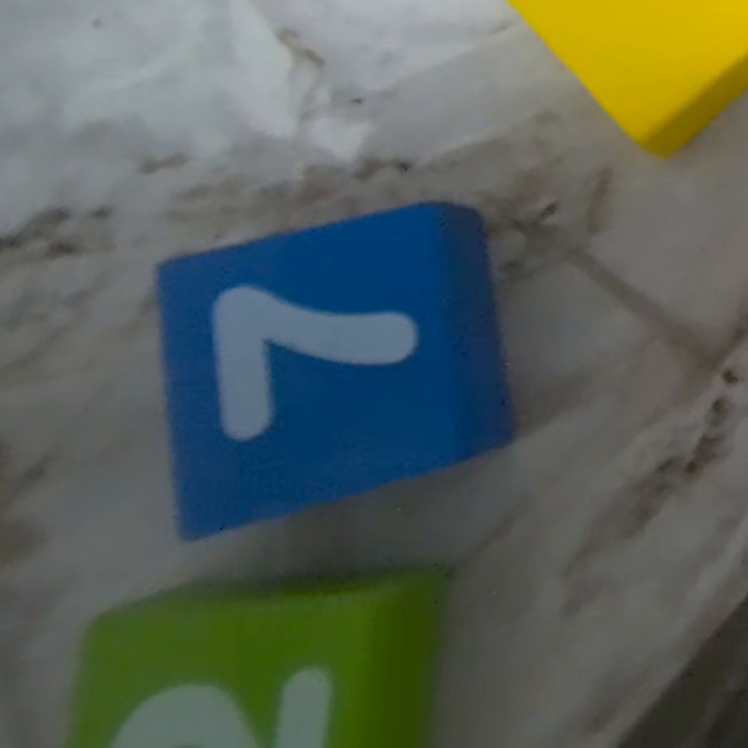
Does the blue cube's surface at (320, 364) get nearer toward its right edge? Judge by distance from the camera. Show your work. Normal (right, down, forward): [-0.40, 0.02, -0.91]
Result: Yes.
